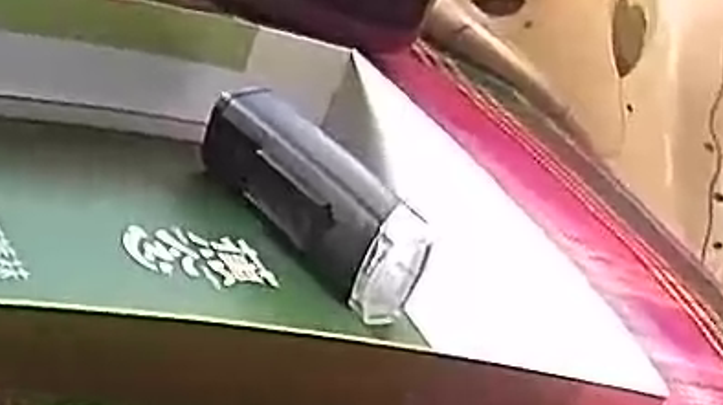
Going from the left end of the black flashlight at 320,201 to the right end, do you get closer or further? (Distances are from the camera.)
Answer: Closer.
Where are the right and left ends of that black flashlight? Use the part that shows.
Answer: 420,302 and 214,105
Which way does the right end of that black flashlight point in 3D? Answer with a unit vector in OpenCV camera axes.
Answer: [0.66, 0.60, -0.46]
